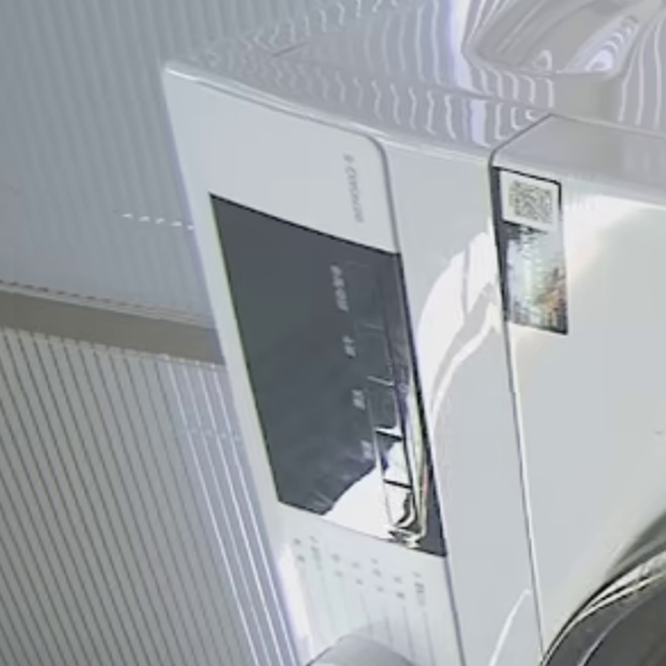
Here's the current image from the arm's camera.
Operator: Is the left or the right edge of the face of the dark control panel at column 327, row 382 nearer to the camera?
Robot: Right
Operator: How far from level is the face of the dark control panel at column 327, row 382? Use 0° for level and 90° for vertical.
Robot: 82°
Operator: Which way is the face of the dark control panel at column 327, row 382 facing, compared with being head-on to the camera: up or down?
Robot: Down
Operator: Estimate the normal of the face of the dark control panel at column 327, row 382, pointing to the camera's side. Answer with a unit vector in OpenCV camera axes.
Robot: [-0.65, 0.44, -0.62]
